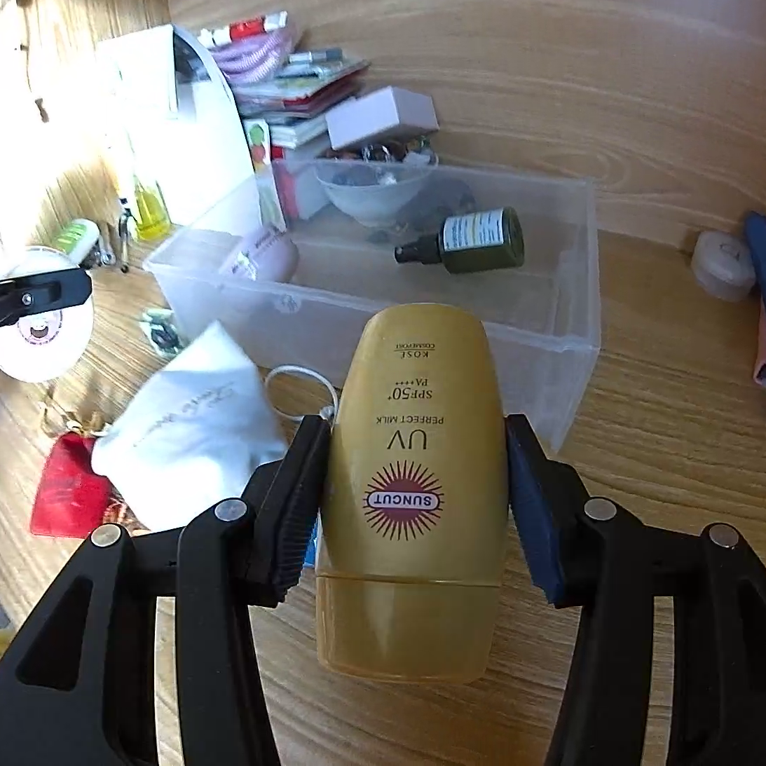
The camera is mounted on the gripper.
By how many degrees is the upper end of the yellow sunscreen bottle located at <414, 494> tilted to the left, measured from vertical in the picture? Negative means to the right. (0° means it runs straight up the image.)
-6

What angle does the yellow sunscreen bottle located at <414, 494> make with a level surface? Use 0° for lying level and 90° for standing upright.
12 degrees

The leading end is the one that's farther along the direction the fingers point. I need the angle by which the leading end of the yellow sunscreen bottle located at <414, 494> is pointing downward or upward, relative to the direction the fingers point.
40 degrees upward

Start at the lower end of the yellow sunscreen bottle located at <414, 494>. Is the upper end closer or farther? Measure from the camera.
farther

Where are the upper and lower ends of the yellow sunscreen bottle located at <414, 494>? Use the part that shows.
<431, 304> and <395, 681>

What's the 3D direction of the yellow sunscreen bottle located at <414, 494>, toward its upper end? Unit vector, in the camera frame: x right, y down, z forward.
[0.13, -0.89, 0.45]

